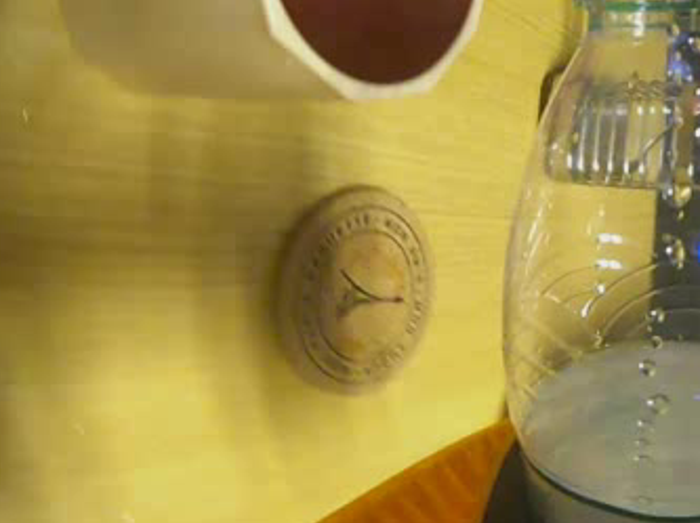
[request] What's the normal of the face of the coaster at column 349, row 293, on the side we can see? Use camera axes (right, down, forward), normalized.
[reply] x=0.70, y=0.09, z=-0.71
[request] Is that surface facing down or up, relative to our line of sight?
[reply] Down
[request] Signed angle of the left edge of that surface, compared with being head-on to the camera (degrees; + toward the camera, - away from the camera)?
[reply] 45
